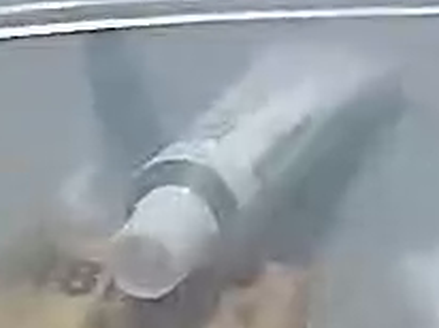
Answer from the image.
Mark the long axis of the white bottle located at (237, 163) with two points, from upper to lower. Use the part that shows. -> (353, 39) and (123, 290)
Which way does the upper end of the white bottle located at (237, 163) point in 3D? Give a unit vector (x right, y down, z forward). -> [0.59, -0.67, -0.45]
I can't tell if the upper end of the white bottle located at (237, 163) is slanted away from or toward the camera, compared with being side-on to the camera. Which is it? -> Toward
